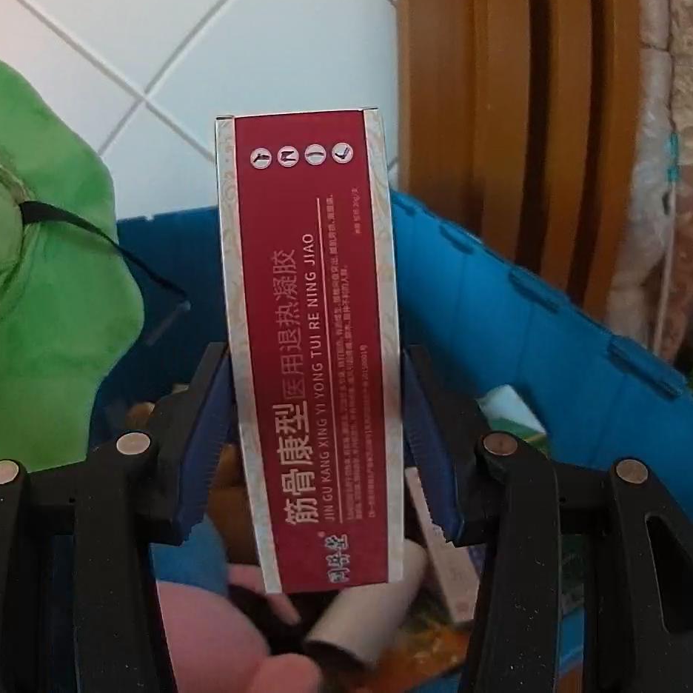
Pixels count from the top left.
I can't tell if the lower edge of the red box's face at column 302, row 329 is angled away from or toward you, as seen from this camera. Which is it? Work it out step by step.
Normal (right, down, forward): (0.10, 0.23, -0.97)
Result: away from me
